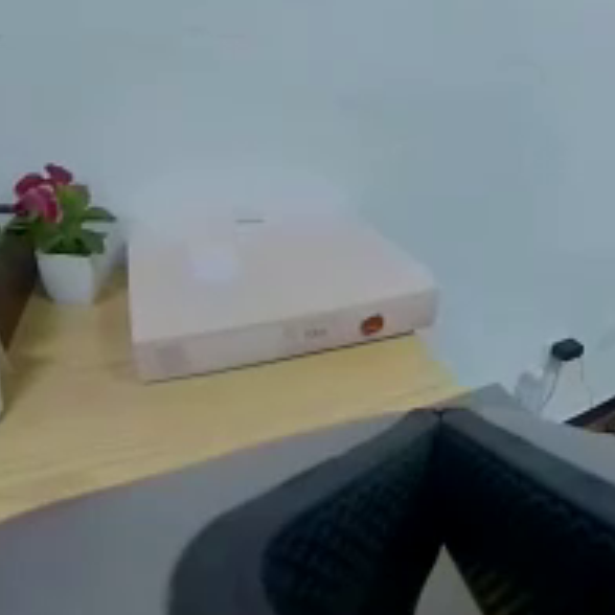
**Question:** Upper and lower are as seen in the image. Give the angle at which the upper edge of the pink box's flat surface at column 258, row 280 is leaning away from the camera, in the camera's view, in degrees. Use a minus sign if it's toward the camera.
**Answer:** 60

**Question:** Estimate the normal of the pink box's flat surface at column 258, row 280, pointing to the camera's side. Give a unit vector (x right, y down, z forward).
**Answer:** [0.05, -0.84, -0.54]

